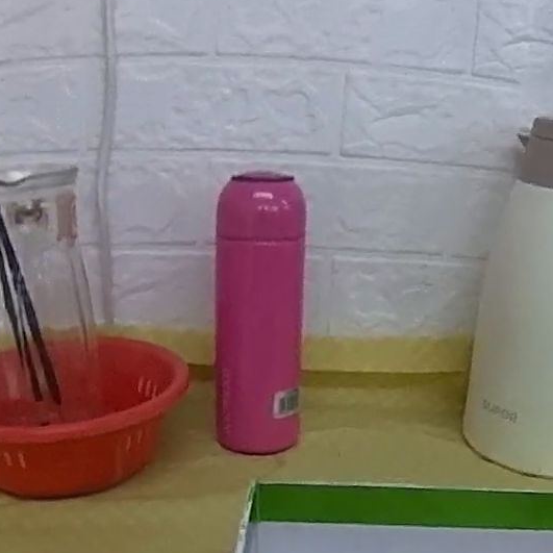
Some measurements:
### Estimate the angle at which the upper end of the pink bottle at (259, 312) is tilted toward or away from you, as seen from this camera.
14° toward me.

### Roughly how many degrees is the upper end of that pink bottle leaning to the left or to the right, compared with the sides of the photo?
1° to the right.

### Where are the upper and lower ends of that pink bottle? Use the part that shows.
(262, 172) and (258, 453)

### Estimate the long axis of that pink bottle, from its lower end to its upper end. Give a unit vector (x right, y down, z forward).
x=0.02, y=-0.98, z=-0.18

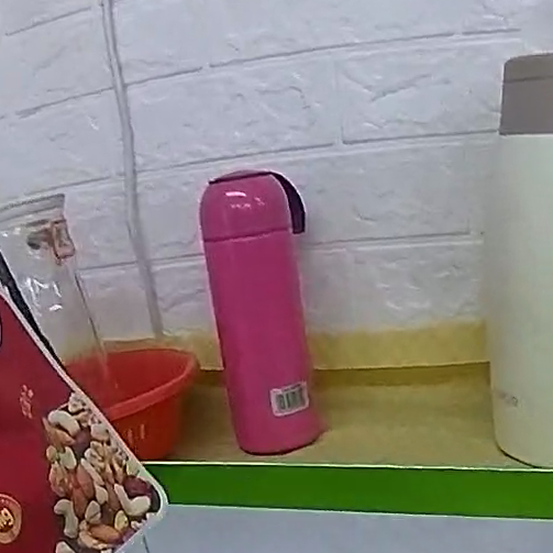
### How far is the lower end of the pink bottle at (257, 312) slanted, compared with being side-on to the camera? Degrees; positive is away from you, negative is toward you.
8

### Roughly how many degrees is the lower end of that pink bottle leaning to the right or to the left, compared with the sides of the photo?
9° to the right.

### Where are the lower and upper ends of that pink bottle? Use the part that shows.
(281, 452) and (237, 171)

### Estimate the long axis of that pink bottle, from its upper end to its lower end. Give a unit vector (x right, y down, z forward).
x=0.15, y=0.98, z=0.10

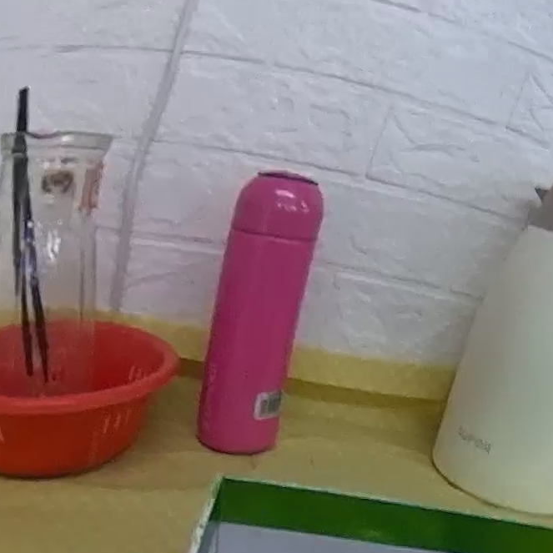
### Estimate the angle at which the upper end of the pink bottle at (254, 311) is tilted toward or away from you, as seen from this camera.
10° toward me.

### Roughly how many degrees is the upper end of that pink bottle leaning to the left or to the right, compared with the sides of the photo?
12° to the right.

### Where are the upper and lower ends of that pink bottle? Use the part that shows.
(290, 173) and (229, 452)

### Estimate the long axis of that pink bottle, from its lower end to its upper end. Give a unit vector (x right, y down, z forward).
x=0.20, y=-0.97, z=-0.11

